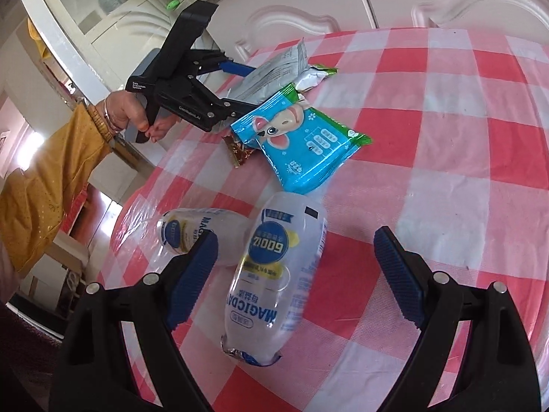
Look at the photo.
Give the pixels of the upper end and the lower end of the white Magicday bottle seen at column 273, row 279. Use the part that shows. column 300, row 194 and column 245, row 362
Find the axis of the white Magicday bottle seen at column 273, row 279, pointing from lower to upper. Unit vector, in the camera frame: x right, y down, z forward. [0.32, -0.90, 0.29]
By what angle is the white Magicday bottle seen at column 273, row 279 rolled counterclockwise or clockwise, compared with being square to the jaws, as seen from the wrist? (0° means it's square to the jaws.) Clockwise by 22°
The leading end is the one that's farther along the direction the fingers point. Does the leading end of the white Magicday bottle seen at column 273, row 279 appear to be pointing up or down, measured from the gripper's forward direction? Up
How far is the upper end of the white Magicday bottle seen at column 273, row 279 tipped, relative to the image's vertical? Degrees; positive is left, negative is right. -18
